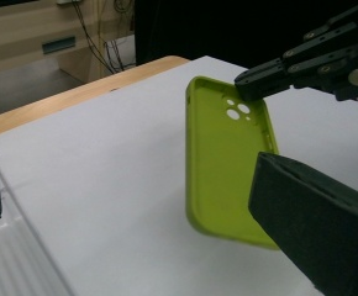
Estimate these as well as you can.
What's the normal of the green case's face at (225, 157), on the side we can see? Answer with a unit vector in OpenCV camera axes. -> (0.42, -0.55, -0.72)
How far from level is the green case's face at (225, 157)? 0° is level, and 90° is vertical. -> 23°
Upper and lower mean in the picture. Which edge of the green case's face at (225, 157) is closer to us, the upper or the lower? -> lower
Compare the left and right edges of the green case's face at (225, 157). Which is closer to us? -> left
